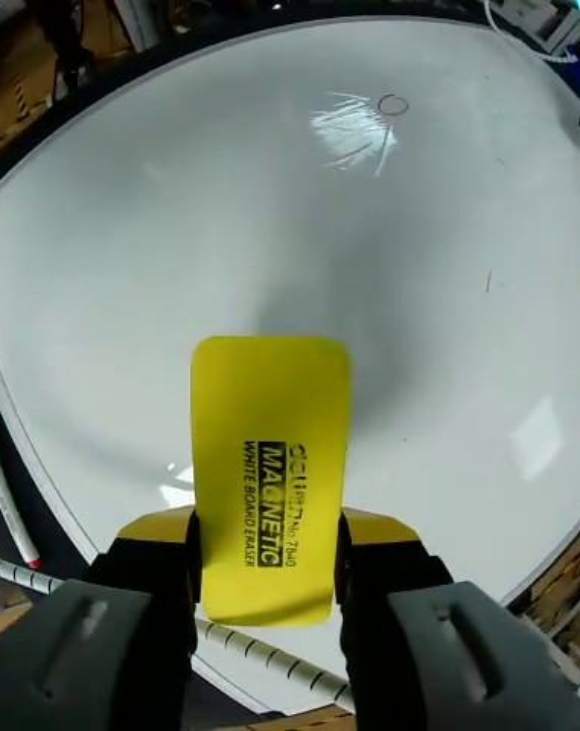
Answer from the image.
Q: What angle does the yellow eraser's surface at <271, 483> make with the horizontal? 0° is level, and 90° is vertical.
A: 1°
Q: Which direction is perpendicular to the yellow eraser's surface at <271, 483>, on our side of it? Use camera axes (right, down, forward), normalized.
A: [0.05, -0.03, -1.00]
